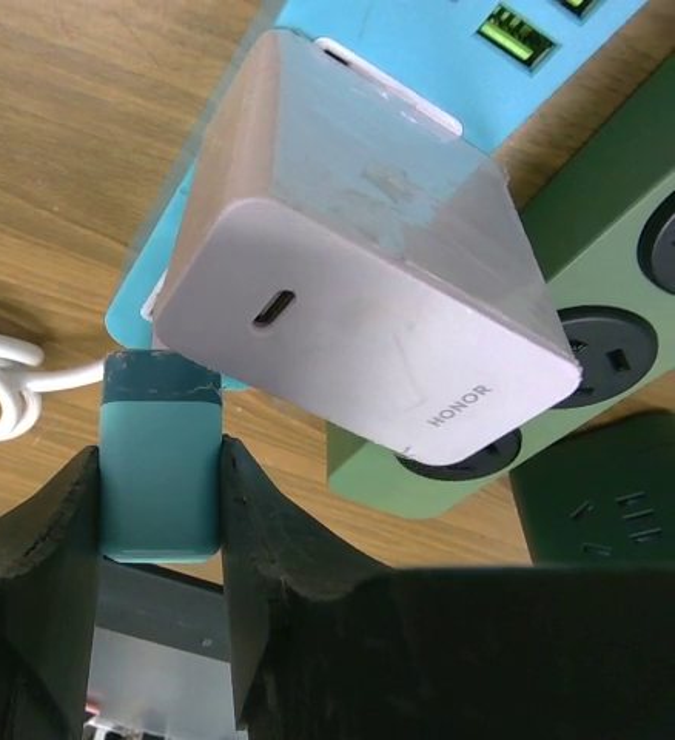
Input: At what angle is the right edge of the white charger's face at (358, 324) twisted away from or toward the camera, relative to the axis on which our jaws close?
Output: Toward by 11°.
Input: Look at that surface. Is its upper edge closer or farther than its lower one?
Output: Closer.
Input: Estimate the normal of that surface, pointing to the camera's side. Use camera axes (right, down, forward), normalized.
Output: [-0.01, 0.66, -0.75]
